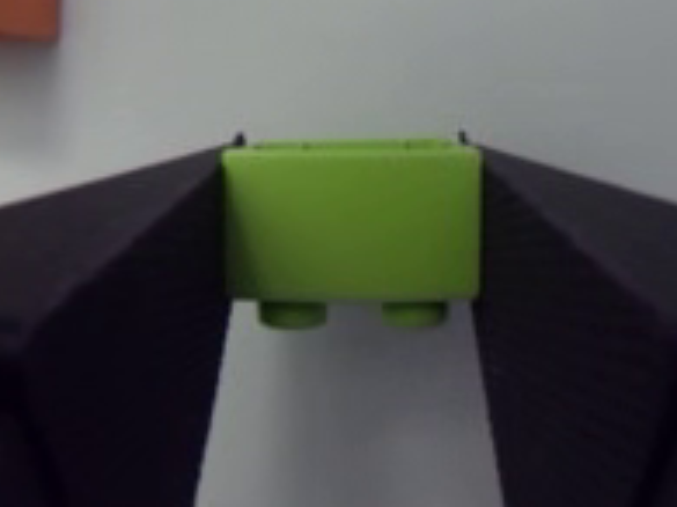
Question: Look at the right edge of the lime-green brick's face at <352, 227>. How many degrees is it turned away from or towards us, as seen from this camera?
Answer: 1° towards

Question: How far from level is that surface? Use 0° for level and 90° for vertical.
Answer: 7°

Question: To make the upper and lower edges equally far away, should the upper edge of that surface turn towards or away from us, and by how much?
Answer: Turn it 13° away from us

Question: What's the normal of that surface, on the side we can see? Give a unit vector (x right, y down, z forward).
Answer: (-0.04, 0.25, -0.97)

